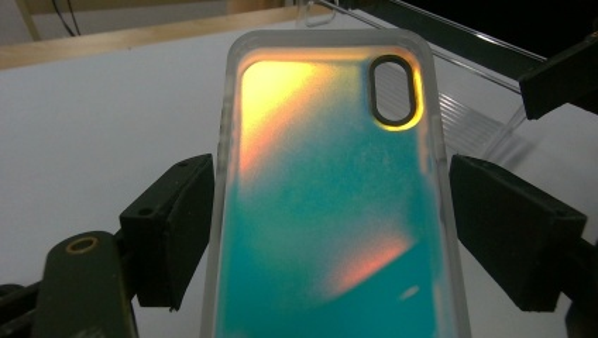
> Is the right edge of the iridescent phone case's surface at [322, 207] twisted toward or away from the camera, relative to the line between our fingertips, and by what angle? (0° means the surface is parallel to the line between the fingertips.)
0 deg
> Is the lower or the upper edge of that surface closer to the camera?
Lower
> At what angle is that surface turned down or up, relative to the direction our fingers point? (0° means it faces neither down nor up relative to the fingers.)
35 deg up
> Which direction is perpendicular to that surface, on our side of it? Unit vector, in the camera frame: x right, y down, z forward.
x=0.00, y=-0.31, z=-0.95
